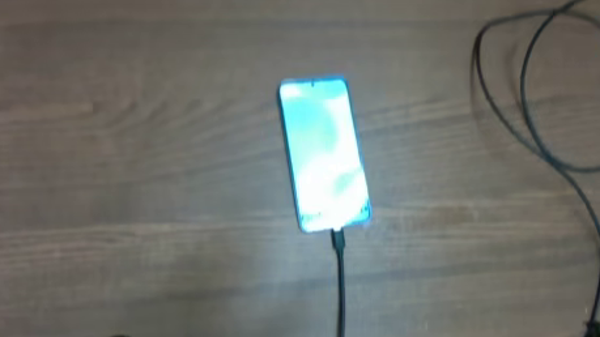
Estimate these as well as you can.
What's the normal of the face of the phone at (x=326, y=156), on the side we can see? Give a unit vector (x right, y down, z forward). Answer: (0.07, -0.21, -0.98)
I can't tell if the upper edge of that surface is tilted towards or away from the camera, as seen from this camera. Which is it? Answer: away
